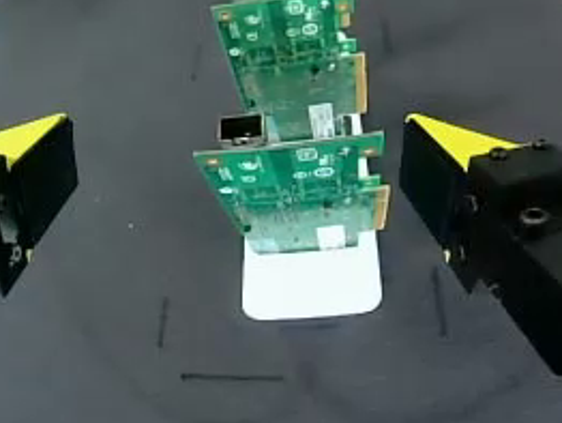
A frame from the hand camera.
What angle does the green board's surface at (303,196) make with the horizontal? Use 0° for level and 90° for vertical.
90°
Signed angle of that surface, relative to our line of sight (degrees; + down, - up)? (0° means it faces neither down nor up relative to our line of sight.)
66
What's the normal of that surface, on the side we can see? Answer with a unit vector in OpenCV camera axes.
(0.03, 0.92, -0.38)
